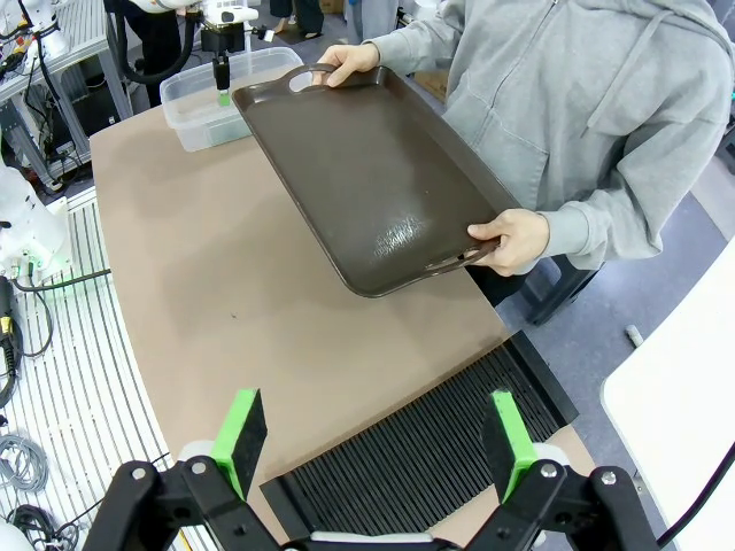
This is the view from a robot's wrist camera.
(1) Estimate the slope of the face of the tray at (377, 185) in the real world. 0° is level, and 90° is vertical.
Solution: 7°
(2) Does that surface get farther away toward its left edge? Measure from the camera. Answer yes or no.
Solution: no
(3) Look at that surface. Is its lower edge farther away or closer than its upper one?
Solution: closer
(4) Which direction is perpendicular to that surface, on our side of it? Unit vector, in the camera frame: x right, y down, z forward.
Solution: (0.20, -0.49, -0.85)
